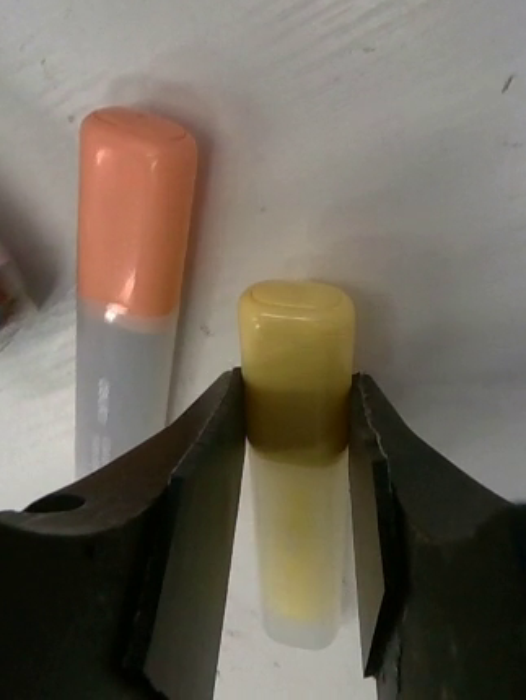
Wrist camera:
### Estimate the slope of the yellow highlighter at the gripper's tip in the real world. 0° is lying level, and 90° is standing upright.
2°.

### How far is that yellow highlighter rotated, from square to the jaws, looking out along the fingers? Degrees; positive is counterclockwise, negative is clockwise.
0

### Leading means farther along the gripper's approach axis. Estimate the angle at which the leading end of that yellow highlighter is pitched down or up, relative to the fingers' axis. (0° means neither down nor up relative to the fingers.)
Up by 70°.

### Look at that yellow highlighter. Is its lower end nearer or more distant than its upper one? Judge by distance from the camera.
More distant.

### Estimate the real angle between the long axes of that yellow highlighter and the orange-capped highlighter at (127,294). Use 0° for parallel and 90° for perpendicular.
14°.

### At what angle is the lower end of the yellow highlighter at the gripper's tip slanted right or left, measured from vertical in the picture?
Right by 1°.

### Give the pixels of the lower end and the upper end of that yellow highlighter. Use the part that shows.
(303,648) and (297,282)

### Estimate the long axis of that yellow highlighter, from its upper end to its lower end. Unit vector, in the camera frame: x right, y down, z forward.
[0.04, 0.83, 0.55]

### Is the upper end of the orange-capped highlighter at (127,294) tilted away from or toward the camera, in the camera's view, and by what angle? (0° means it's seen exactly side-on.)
Toward by 39°.

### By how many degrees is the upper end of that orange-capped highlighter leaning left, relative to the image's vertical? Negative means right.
-4

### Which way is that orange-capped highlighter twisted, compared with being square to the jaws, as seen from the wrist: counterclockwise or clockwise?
Clockwise.

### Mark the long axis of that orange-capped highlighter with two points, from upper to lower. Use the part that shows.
(141,110) and (114,478)

